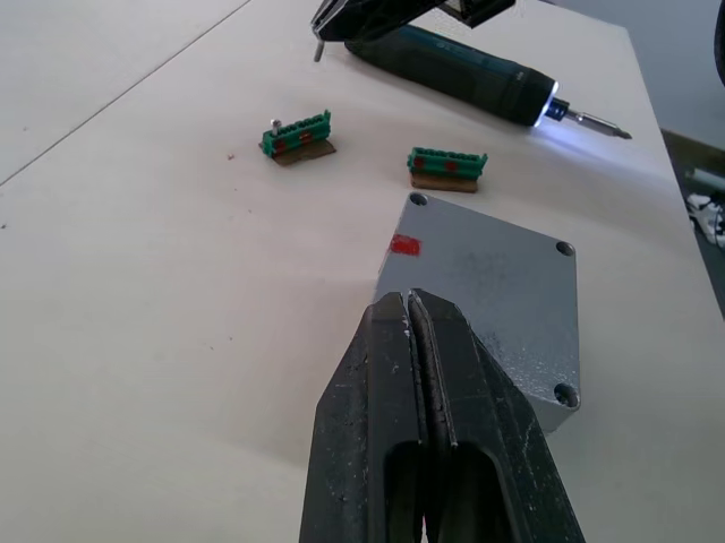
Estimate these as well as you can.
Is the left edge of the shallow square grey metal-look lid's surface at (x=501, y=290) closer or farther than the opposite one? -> Closer.
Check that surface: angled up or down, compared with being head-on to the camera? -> Up.
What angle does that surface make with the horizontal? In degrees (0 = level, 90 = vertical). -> 3°.
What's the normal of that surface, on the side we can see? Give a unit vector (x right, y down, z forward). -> x=0.16, y=-0.60, z=-0.78
